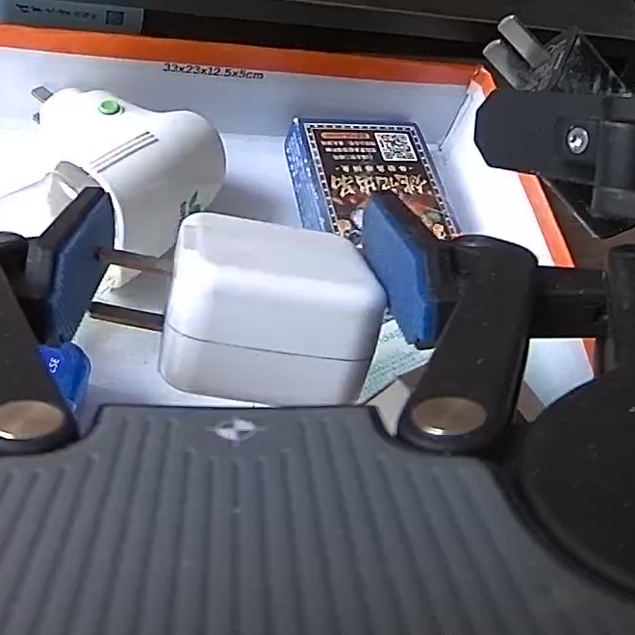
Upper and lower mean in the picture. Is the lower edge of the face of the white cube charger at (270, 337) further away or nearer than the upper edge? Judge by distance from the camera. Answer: further away
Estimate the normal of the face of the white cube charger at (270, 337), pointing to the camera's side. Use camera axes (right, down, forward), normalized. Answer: x=0.03, y=0.47, z=-0.88
